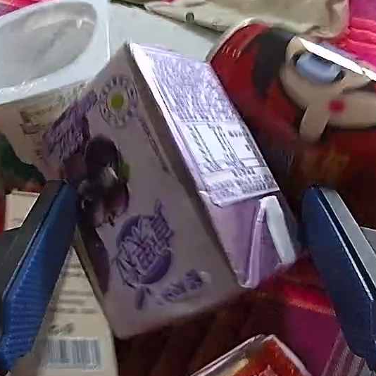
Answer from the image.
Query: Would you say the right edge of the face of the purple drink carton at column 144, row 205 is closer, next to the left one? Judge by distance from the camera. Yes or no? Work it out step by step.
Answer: Normal (right, down, forward): [-0.55, 0.11, -0.83]
Result: Yes
